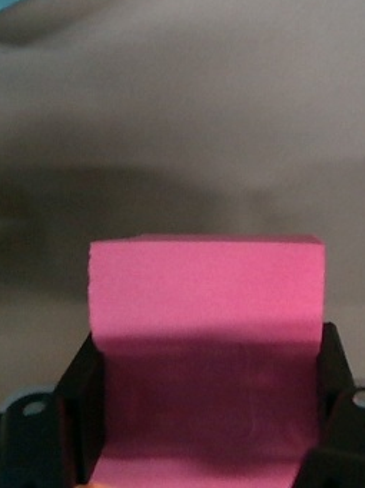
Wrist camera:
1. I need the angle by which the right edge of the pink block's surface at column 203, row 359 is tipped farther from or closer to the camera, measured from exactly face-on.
closer by 7°
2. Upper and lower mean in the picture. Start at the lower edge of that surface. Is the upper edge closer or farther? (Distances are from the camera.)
closer
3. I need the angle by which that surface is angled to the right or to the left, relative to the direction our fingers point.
left by 2°
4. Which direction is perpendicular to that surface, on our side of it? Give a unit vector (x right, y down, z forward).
(-0.15, 0.12, -0.98)
